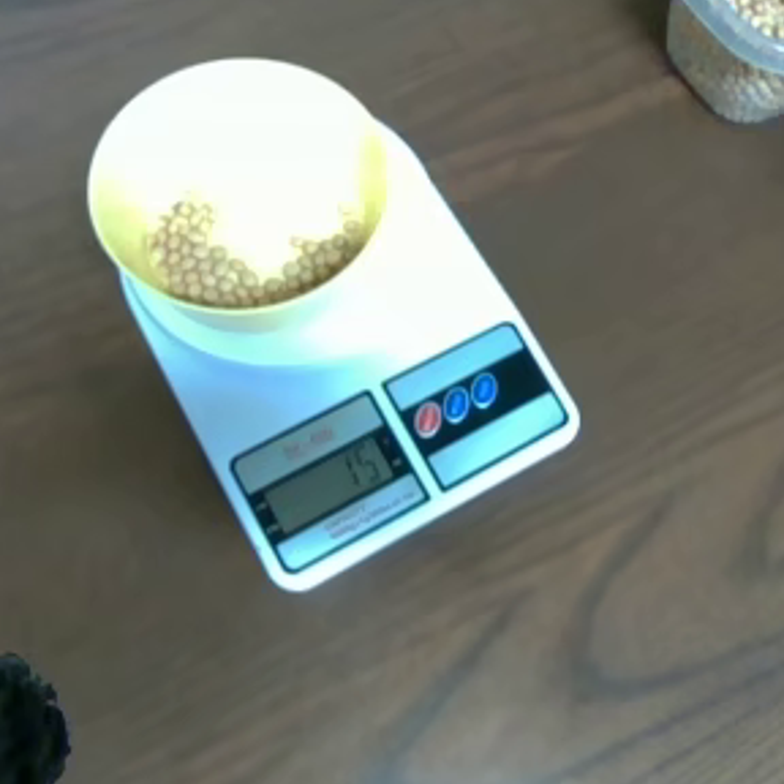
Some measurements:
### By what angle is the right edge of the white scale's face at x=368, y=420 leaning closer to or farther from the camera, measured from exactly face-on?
2 deg farther from the camera

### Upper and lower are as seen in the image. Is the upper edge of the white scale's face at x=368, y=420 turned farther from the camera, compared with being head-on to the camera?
yes

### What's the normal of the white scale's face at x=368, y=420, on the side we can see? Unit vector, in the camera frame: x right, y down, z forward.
x=0.06, y=-0.32, z=-0.95

